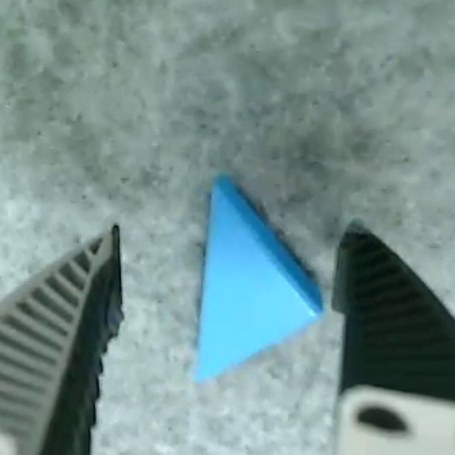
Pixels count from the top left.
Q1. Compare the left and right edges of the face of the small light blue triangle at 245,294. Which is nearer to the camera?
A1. right

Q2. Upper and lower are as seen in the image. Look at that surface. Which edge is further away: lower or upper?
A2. lower

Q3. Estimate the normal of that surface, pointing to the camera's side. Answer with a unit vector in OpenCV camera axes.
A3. [-0.17, 0.50, -0.85]

